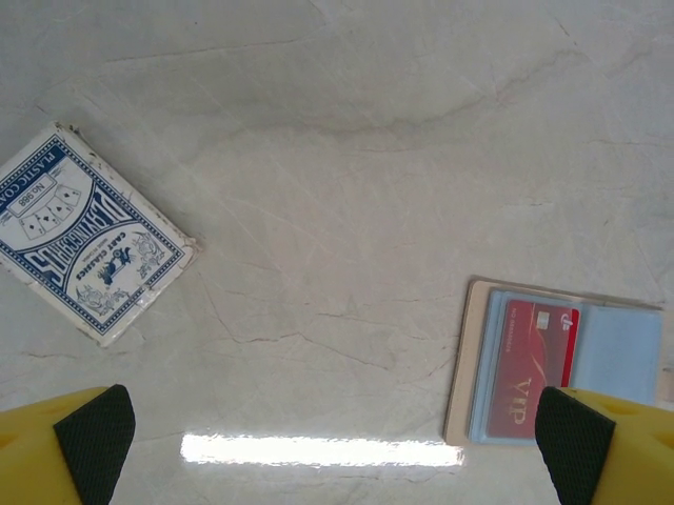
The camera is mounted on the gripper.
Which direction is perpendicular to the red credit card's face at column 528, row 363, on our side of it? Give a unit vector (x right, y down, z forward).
[0.21, 0.00, -0.98]

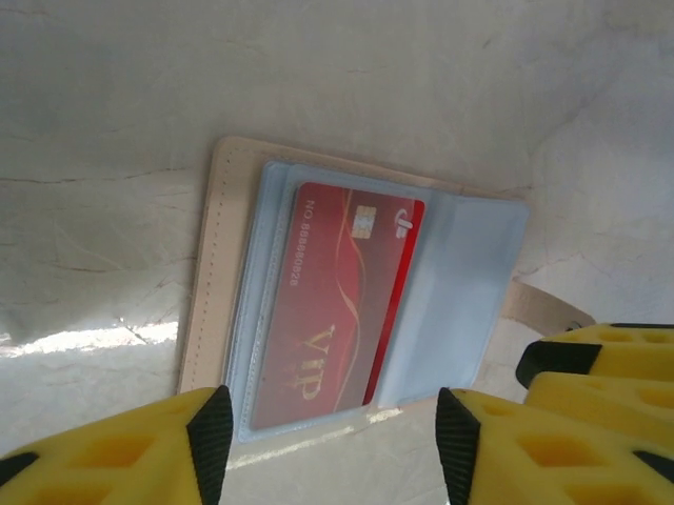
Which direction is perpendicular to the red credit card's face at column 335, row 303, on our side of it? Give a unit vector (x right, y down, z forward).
[0.53, 0.30, -0.79]

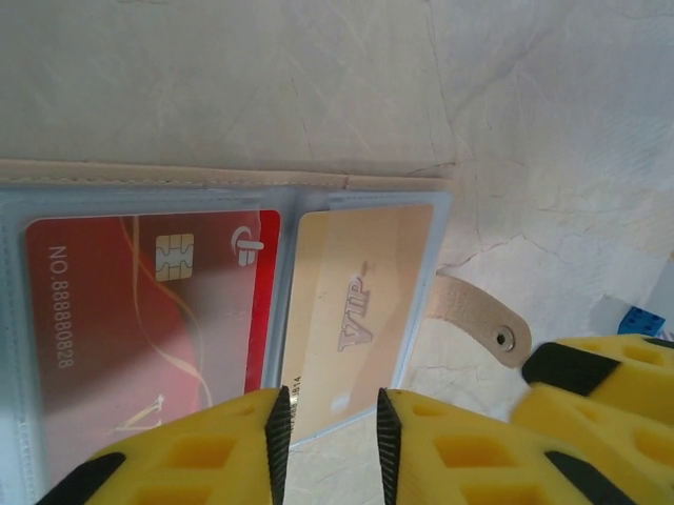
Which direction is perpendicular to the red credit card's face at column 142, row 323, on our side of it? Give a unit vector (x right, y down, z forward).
[0.60, 0.36, -0.71]

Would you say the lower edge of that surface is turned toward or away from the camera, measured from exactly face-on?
away

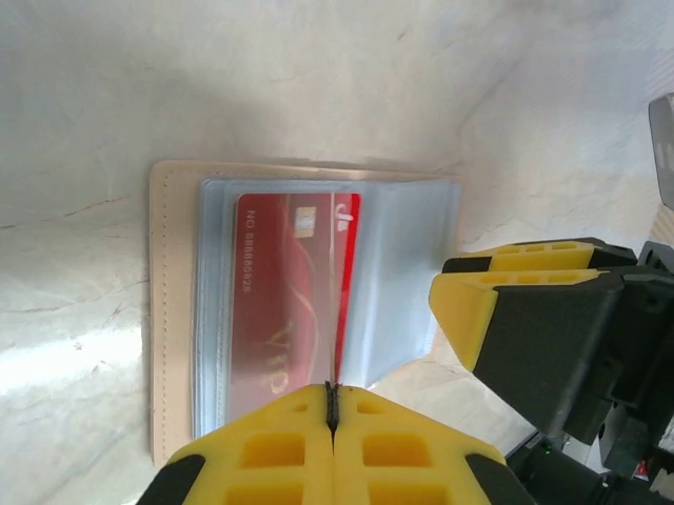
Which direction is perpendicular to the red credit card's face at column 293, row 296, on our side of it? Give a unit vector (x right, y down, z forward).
[0.64, 0.25, -0.72]

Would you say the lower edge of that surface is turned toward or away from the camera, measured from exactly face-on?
away

